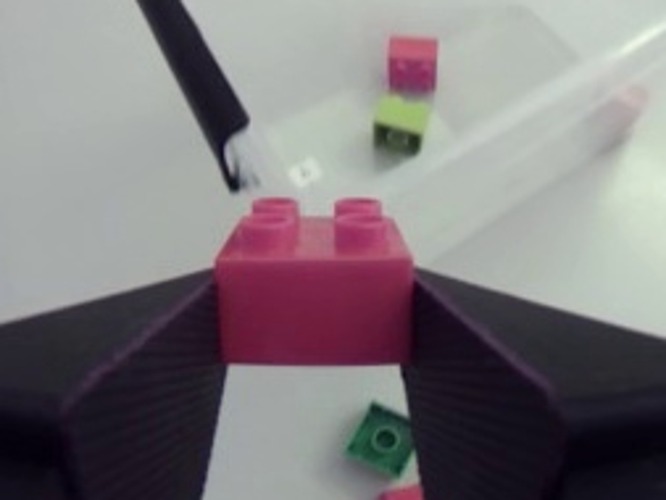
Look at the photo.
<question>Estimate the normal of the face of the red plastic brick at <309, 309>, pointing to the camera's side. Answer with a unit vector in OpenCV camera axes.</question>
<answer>[0.05, 0.29, -0.96]</answer>
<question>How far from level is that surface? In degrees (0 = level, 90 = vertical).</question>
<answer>39 degrees.</answer>
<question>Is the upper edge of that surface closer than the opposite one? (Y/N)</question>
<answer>Y</answer>
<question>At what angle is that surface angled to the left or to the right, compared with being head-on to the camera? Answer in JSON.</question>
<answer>{"direction": "none", "degrees": 0}</answer>
